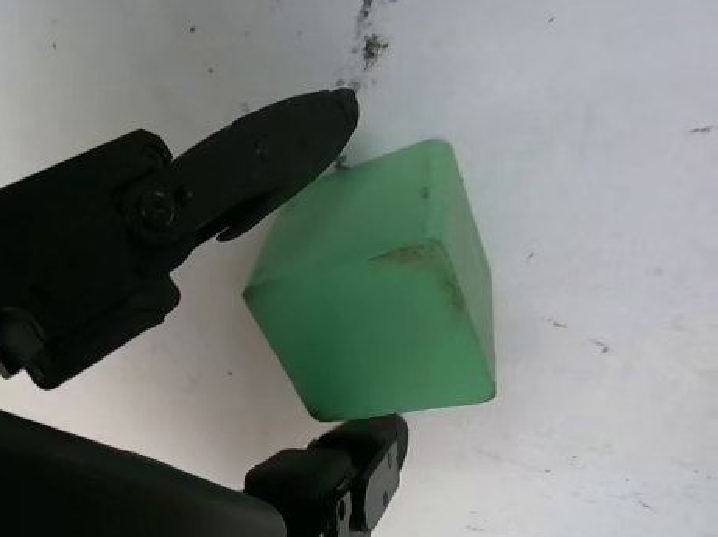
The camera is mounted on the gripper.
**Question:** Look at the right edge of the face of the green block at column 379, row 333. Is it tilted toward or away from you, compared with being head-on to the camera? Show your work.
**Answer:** Normal (right, down, forward): x=-0.16, y=0.54, z=-0.82
Result: toward me

